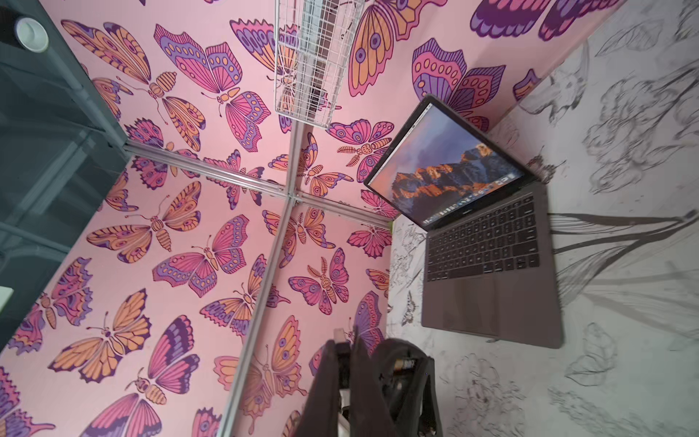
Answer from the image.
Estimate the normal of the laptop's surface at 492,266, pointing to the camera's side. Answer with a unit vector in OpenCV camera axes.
[-0.95, -0.24, -0.19]
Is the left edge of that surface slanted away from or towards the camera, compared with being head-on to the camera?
Away from the camera.
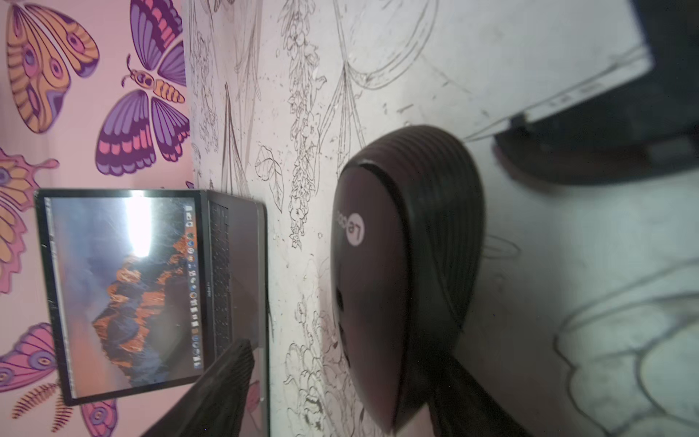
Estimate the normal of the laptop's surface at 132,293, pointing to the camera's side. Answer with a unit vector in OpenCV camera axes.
[0.35, 0.16, -0.92]
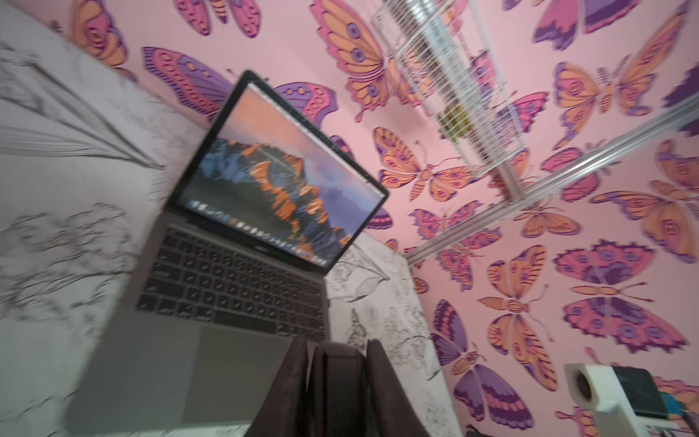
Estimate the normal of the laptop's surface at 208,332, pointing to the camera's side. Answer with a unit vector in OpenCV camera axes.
[0.74, -0.50, -0.45]
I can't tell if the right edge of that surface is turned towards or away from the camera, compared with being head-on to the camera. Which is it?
Away from the camera.
